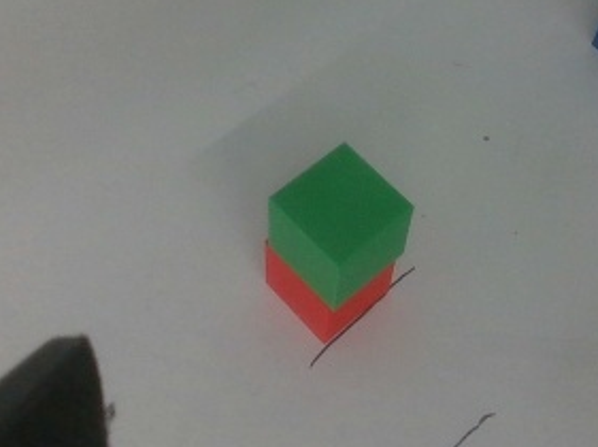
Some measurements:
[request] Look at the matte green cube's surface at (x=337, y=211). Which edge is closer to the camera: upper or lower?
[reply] lower
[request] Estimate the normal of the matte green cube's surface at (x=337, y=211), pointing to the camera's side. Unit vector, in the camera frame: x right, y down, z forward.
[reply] [-0.01, -0.36, -0.93]
